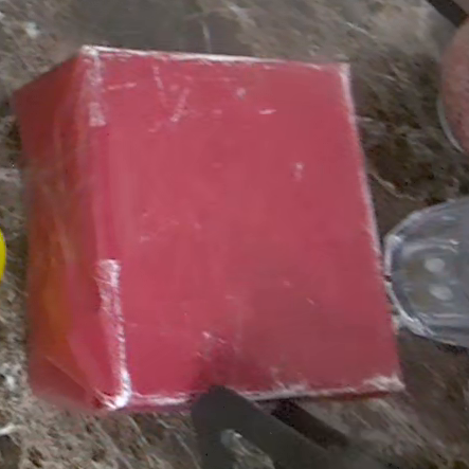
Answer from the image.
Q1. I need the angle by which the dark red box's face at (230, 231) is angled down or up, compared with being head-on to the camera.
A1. 9° up.

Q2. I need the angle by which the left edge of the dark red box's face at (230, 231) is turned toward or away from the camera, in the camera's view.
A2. 35° toward the camera.

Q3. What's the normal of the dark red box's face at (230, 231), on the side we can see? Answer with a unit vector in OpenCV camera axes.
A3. (0.57, -0.13, -0.81)

